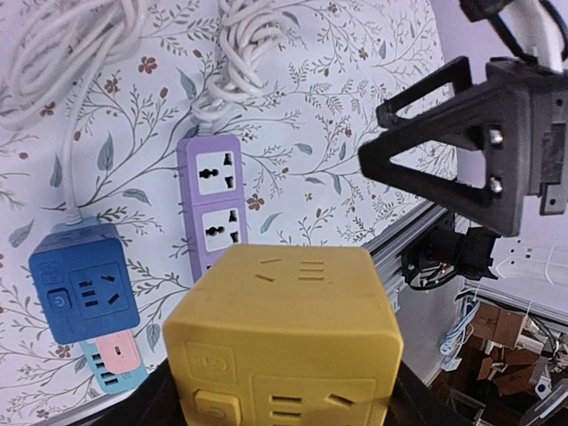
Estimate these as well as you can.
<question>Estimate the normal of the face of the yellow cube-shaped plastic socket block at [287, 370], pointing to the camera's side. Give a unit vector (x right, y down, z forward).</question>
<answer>(-0.10, 0.18, -0.98)</answer>
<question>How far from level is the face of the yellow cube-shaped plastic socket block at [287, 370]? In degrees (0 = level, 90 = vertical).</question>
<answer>40 degrees</answer>
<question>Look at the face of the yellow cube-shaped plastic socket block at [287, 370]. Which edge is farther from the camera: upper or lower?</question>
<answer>Lower</answer>
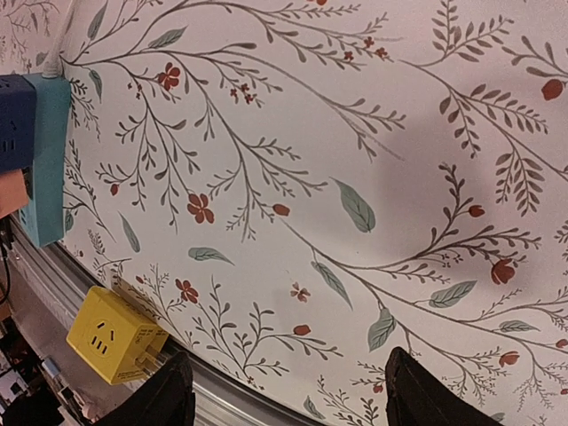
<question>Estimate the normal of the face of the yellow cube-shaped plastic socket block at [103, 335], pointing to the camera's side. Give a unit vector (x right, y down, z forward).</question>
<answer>(-0.10, -0.36, -0.93)</answer>
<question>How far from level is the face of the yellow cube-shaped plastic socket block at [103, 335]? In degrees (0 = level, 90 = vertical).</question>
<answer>43 degrees</answer>
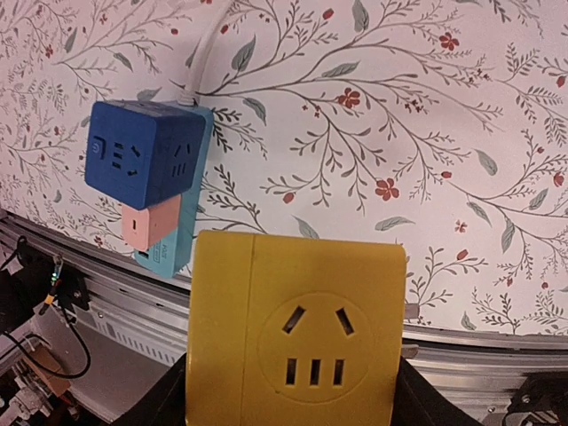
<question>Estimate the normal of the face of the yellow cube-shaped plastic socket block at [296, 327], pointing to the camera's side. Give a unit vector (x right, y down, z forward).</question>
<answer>(0.02, -0.20, -0.98)</answer>
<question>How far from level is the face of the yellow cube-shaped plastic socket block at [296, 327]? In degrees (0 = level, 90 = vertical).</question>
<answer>35 degrees</answer>
